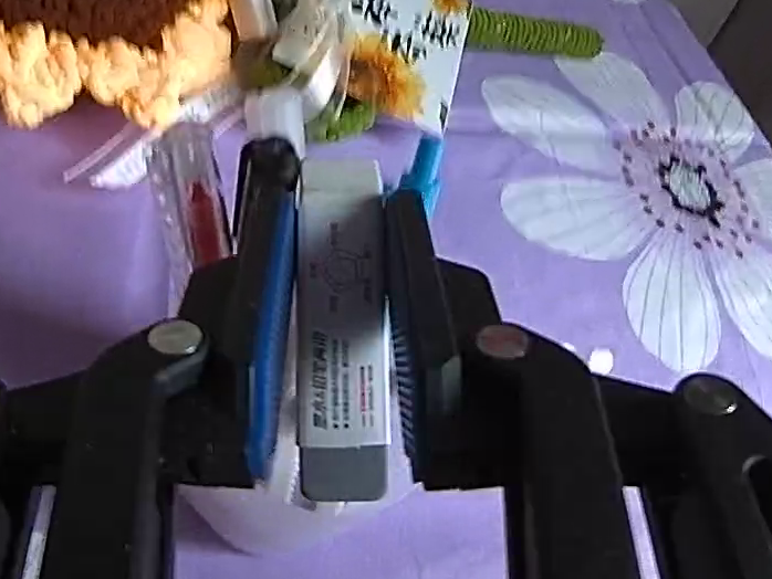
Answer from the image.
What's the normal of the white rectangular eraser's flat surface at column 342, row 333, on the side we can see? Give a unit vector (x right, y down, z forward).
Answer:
[0.10, -0.16, -0.98]
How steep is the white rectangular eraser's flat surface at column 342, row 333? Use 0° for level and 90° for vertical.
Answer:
24°
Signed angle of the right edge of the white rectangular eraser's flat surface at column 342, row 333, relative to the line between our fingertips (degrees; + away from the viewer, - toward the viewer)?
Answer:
2
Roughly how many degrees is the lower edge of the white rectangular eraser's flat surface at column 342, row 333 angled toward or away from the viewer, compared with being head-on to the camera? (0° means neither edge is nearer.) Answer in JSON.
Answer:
{"direction": "toward", "degrees": 5}
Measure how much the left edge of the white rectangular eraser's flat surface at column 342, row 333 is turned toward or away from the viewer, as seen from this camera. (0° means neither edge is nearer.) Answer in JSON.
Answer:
{"direction": "toward", "degrees": 2}
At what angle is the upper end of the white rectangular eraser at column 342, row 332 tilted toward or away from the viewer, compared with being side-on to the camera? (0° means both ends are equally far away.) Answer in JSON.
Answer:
{"direction": "away", "degrees": 5}
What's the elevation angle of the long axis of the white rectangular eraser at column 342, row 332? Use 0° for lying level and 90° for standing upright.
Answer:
20°
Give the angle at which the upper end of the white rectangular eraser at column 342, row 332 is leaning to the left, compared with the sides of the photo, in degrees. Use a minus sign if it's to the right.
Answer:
1
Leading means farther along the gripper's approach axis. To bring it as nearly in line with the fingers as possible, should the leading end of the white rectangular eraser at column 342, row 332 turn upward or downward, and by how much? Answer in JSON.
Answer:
{"turn": "down", "degrees": 45}
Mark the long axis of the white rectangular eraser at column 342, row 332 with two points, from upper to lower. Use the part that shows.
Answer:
column 340, row 159 and column 345, row 502
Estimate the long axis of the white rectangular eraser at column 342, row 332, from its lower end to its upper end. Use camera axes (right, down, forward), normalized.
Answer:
[-0.03, -0.99, 0.15]
